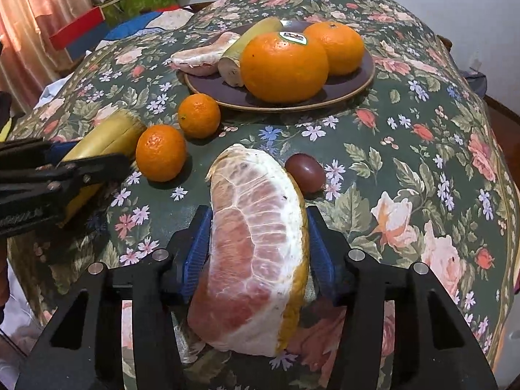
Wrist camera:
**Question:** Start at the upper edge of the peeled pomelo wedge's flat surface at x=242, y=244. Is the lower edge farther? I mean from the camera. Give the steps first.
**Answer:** Normal (right, down, forward): [-0.34, -0.47, -0.81]
Result: No

